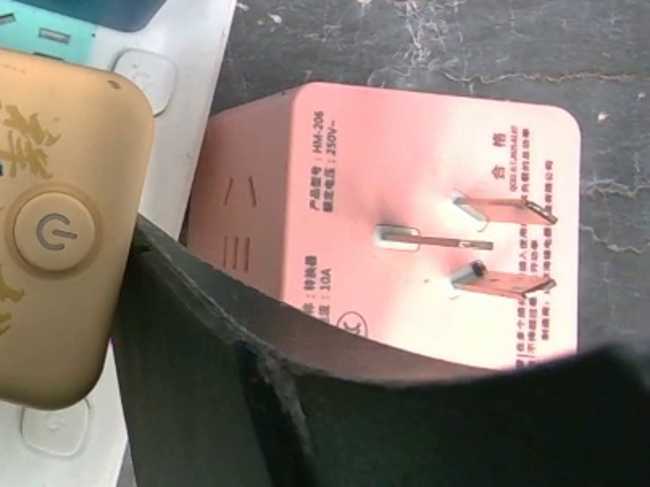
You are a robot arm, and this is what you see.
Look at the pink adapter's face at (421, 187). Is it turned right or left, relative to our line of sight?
right
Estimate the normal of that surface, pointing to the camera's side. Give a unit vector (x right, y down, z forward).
x=0.44, y=0.04, z=-0.90
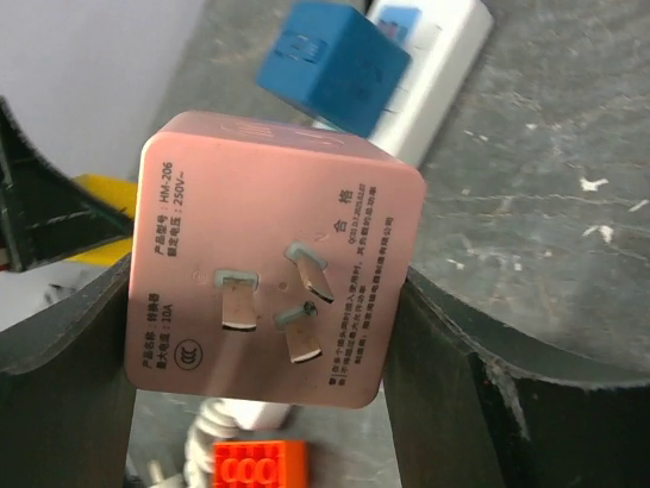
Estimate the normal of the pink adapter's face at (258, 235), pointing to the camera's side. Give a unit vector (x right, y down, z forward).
x=0.16, y=0.31, z=-0.94
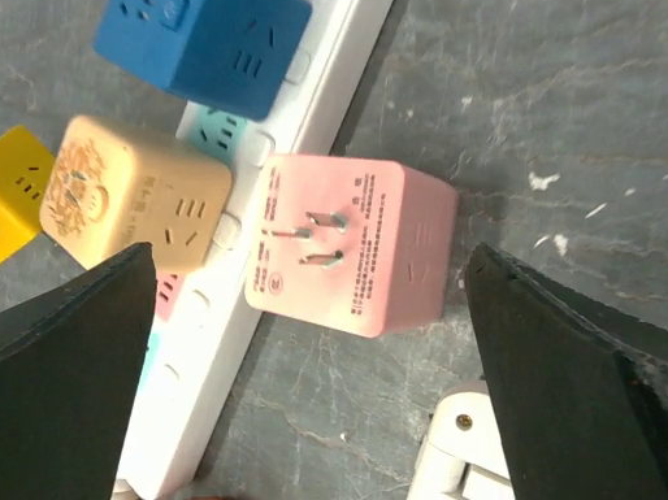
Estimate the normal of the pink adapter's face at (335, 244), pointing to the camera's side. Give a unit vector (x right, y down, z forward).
x=-0.51, y=-0.02, z=-0.86
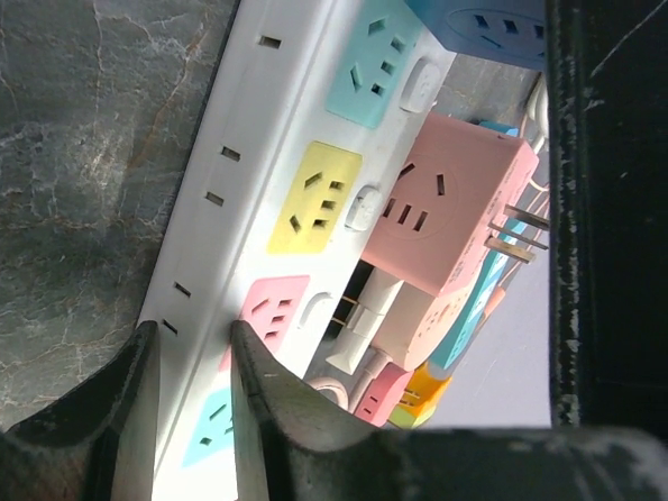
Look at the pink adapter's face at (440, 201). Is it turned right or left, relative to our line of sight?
left
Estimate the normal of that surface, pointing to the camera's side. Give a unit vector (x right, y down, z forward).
x=-0.37, y=-0.06, z=-0.93
